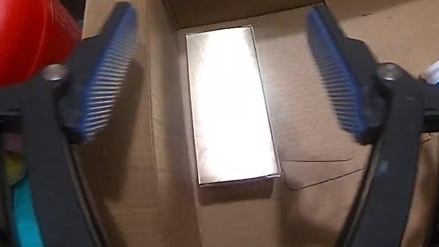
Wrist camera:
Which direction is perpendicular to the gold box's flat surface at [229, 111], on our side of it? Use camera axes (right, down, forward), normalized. x=-0.07, y=-0.17, z=-0.98
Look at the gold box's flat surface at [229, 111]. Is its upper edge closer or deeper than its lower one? deeper
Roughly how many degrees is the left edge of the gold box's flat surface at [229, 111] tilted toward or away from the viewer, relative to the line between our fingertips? 5 deg away
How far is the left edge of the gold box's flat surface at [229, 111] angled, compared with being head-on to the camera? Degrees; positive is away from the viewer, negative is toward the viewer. 2
